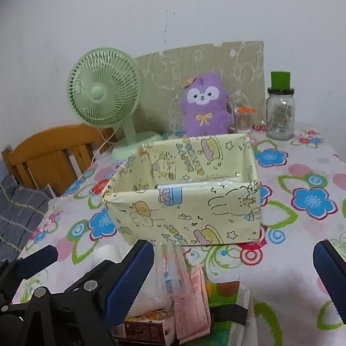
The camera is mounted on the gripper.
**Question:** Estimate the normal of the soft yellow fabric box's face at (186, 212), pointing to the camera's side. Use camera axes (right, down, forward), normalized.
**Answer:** (-0.20, 0.53, -0.83)

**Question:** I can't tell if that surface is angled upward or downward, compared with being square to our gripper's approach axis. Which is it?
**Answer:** down

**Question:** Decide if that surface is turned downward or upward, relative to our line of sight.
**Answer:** down

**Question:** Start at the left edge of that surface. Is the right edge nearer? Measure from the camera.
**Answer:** yes

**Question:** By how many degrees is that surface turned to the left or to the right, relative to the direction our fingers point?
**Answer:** 3° right

